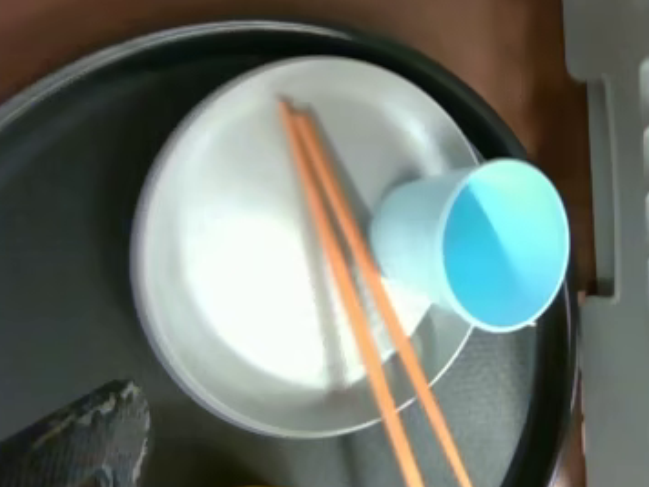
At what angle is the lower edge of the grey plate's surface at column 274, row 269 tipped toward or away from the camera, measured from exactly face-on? Away by 7 degrees.
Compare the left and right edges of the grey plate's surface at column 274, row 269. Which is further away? Right.
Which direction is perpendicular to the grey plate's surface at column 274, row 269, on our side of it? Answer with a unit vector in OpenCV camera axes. (0.36, 0.08, -0.93)
